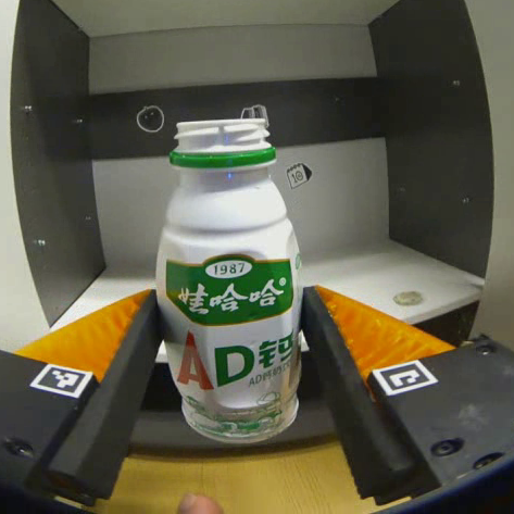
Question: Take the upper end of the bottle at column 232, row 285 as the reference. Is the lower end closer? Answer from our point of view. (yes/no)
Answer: no

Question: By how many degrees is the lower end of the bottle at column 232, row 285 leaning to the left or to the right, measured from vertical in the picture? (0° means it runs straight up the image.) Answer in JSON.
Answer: {"direction": "right", "degrees": 5}

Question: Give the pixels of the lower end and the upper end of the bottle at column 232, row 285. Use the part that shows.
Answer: column 249, row 443 and column 218, row 120

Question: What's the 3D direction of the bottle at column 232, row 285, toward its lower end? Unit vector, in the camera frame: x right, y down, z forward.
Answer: [0.07, 0.95, 0.30]

